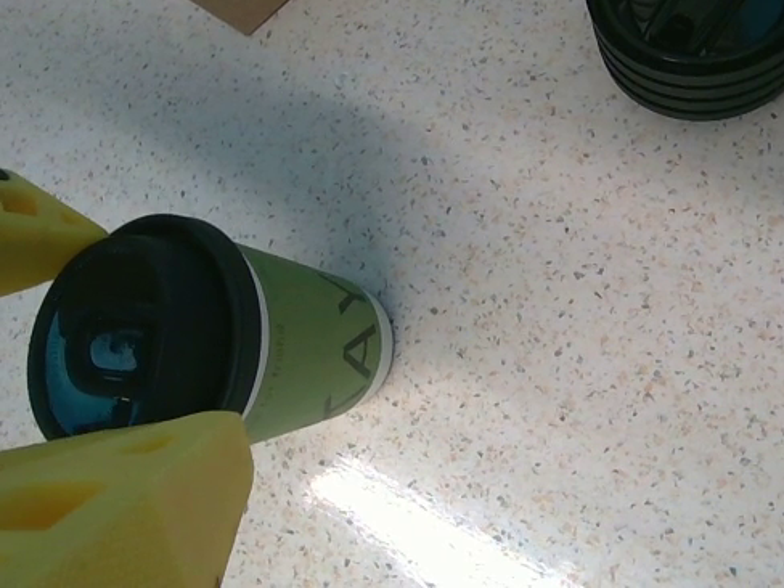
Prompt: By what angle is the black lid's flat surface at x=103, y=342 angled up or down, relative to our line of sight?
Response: 4 deg up

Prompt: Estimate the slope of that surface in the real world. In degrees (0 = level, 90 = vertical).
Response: 1 deg

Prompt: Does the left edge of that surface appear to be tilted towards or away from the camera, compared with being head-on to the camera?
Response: away from the camera

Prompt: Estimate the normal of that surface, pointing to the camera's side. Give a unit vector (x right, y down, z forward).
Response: x=-0.51, y=-0.08, z=-0.86

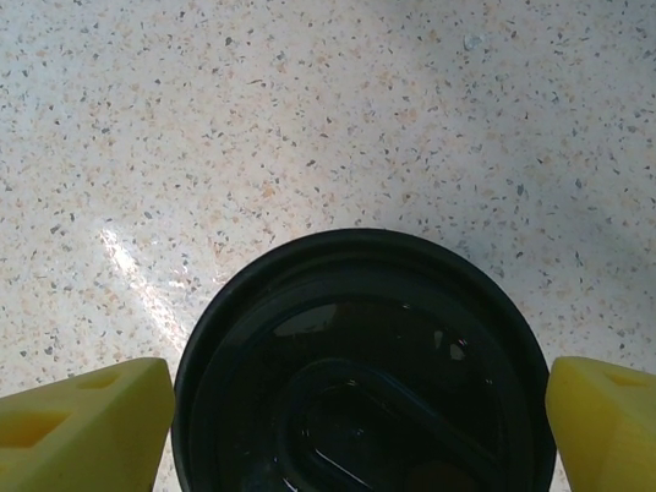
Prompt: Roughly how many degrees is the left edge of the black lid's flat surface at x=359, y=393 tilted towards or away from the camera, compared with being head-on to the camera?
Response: 2 deg away from the camera

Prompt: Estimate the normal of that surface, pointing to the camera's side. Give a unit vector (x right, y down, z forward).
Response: x=-0.10, y=0.10, z=-0.99

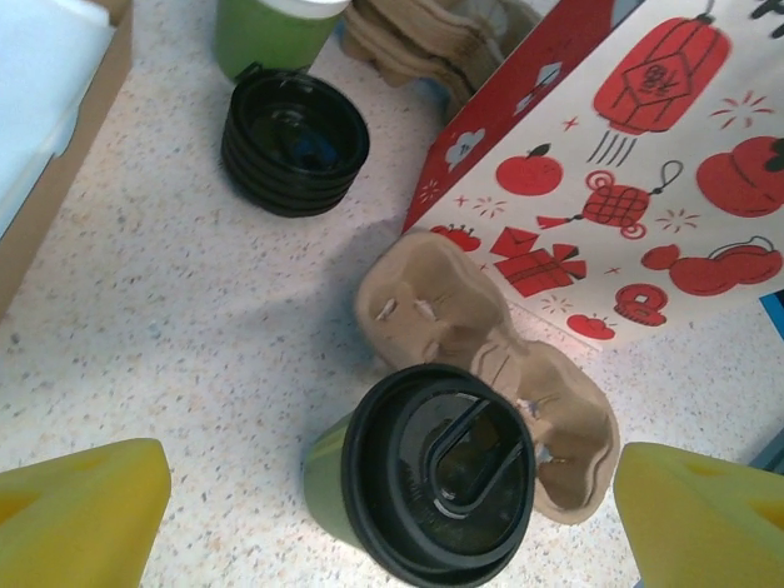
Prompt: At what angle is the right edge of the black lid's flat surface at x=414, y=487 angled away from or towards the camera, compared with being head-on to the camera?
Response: 31 deg away from the camera

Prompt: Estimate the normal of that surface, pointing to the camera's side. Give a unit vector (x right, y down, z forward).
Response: x=0.48, y=-0.38, z=-0.79

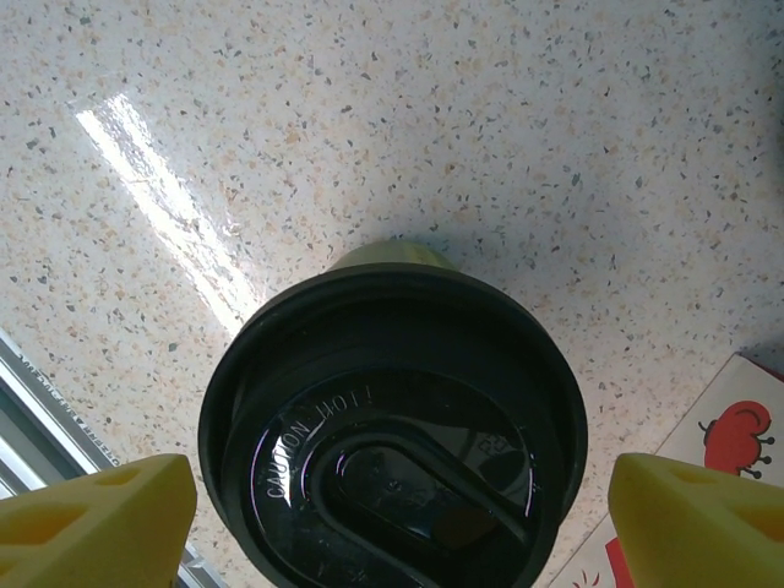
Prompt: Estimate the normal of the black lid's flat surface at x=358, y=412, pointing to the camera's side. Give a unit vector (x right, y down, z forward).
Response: x=-0.02, y=0.30, z=-0.95

